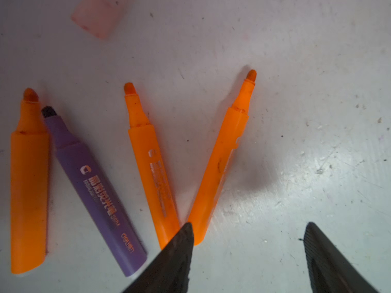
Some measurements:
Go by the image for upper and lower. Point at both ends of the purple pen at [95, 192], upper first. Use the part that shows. [45, 106] and [139, 268]
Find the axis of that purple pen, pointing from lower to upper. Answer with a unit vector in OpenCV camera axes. x=-0.42, y=-0.90, z=-0.11
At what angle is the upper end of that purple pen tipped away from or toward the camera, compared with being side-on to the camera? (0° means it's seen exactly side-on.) 6 degrees toward the camera
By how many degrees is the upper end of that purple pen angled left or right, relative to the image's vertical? 30 degrees left
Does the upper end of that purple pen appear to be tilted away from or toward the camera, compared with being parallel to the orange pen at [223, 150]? away from the camera
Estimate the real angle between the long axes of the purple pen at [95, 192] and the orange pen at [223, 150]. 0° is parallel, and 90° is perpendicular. 44 degrees
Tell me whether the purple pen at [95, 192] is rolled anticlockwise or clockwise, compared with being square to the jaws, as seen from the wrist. anticlockwise
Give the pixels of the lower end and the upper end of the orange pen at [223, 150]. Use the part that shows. [190, 243] and [252, 69]
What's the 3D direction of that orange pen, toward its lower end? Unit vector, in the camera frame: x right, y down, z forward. x=-0.30, y=0.91, z=0.30
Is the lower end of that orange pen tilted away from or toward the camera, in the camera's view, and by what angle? 20 degrees away from the camera
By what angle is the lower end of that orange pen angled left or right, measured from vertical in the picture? 20 degrees left
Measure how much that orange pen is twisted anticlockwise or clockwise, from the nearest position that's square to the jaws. 23 degrees clockwise
